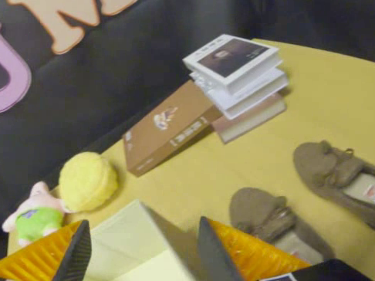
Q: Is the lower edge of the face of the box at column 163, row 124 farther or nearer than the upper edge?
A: Nearer.
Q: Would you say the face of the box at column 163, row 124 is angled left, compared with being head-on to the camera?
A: Yes.
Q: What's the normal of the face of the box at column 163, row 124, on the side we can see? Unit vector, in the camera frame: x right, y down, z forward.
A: (-0.57, -0.55, -0.61)
